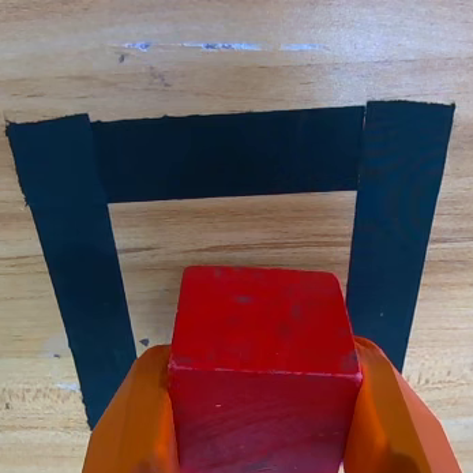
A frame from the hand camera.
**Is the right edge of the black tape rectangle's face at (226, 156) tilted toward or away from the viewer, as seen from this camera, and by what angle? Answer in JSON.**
{"direction": "toward", "degrees": 1}

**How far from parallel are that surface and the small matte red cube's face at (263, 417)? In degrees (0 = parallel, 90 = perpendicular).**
1°

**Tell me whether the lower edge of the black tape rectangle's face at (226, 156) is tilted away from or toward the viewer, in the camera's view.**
away

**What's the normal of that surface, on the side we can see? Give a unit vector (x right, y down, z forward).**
(0.00, 0.45, -0.89)

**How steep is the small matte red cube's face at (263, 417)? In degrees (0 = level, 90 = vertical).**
1°

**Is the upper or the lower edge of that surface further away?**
the lower edge

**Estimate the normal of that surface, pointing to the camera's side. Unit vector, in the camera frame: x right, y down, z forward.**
(0.00, 0.43, -0.90)

